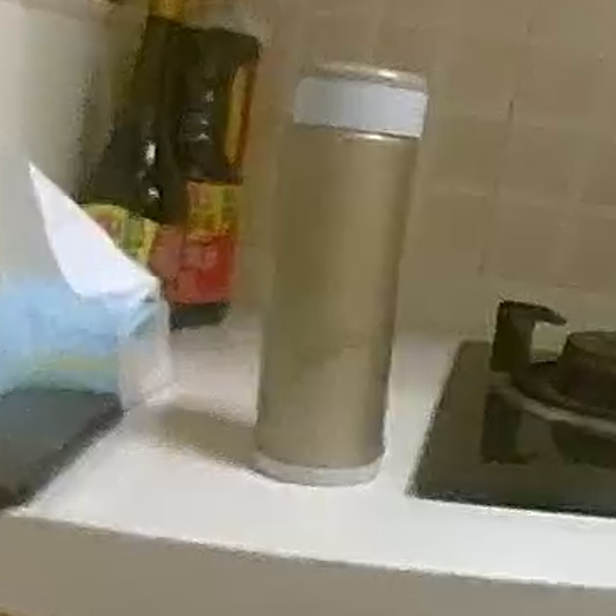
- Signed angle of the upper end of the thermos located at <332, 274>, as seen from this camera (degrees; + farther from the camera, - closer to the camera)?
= -6
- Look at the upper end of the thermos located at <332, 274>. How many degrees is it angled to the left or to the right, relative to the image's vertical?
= 7 degrees to the right
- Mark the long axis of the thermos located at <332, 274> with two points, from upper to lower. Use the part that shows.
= <364, 66> and <316, 484>
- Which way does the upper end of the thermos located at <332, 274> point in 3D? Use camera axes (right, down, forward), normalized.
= [0.09, -0.99, -0.13]
